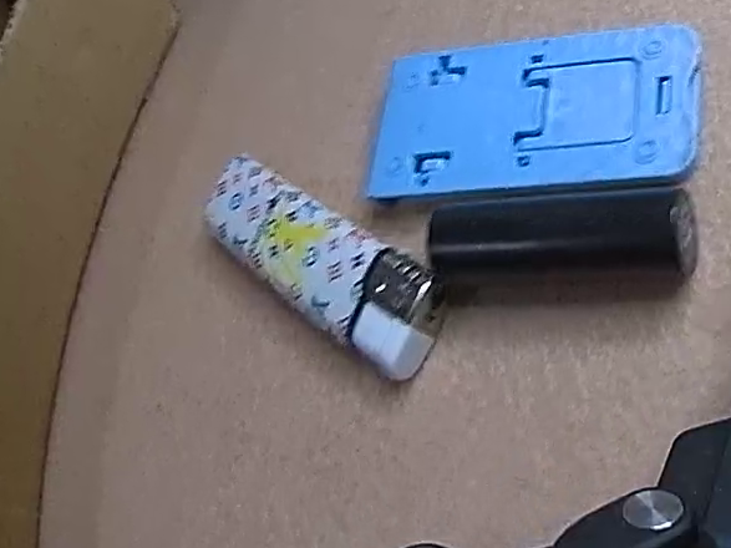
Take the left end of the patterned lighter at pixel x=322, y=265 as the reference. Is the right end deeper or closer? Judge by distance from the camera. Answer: closer
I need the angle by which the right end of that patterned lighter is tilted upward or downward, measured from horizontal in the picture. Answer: 37 degrees downward
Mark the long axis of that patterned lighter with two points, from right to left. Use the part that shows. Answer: x=434, y=346 and x=216, y=178
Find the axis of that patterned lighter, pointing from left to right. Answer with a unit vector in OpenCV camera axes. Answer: x=0.63, y=0.41, z=-0.66
